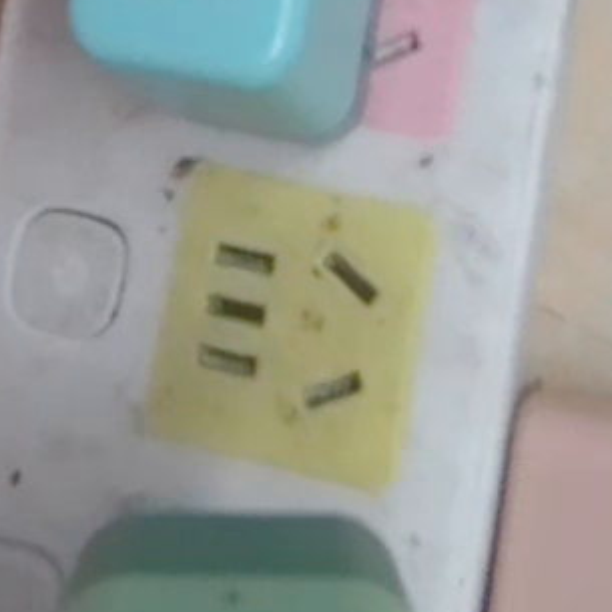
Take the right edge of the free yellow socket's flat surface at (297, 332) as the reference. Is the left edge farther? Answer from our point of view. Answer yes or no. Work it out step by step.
Normal (right, down, forward): [-0.19, 0.03, -0.98]
Result: yes
